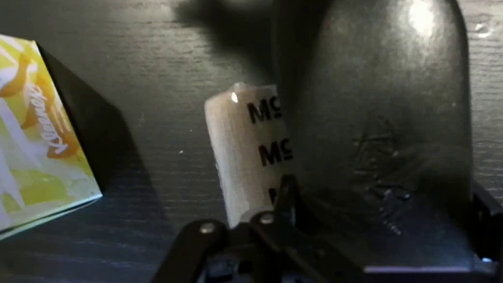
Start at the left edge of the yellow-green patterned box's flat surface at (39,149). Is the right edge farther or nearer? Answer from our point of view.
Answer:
farther
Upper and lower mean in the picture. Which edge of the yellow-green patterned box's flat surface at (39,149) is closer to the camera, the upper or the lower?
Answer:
lower
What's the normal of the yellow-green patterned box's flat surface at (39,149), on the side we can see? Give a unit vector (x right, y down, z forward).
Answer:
x=0.90, y=-0.34, z=-0.28
